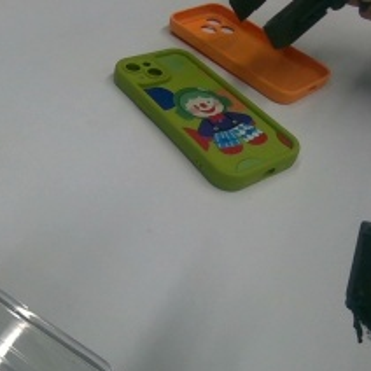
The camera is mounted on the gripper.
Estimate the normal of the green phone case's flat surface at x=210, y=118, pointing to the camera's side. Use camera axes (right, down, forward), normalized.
[0.21, -0.68, -0.70]

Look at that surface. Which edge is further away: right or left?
right

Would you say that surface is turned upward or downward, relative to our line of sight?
up

